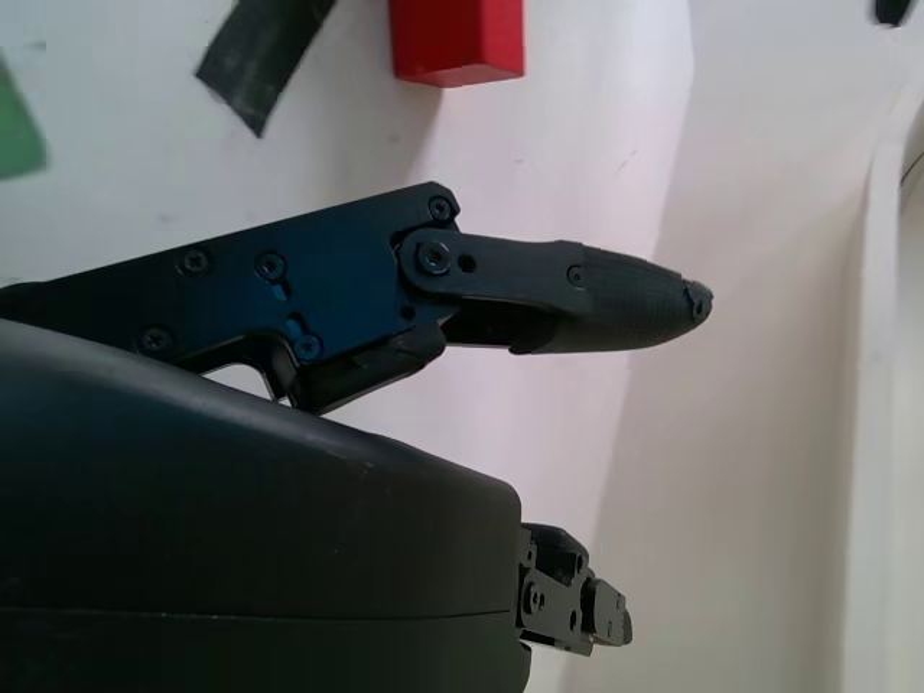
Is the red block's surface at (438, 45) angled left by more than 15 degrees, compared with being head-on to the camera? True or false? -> true
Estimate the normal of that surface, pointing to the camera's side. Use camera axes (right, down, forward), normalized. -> [-0.58, 0.29, -0.76]
